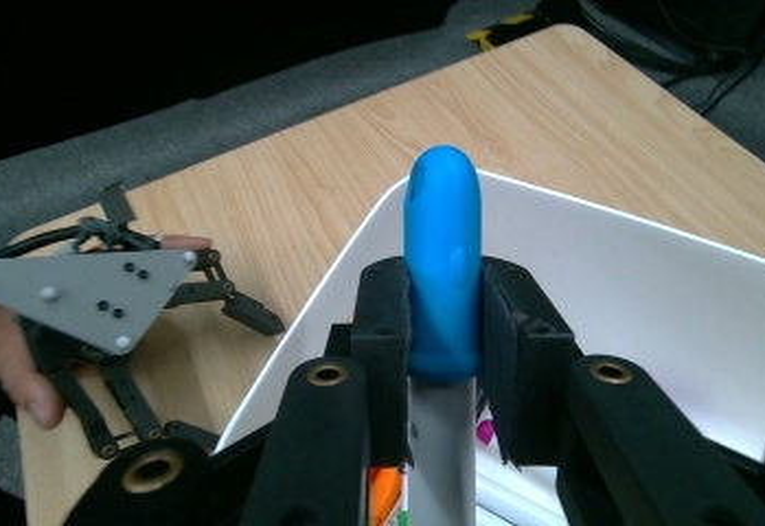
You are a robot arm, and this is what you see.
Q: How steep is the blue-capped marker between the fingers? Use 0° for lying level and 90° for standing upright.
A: 24 degrees
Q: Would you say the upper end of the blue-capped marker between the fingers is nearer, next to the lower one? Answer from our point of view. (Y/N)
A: N
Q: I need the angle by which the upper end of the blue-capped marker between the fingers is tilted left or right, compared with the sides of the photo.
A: left by 1 degree
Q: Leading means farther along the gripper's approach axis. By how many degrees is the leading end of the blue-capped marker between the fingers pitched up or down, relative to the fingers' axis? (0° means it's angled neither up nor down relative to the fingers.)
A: up by 64 degrees
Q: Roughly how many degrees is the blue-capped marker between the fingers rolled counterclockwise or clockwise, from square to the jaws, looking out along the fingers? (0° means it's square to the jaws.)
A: 0 degrees
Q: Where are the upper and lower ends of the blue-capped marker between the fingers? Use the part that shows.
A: column 443, row 145 and column 446, row 382
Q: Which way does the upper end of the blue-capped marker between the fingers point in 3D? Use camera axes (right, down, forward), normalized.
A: x=0.00, y=-0.99, z=0.14
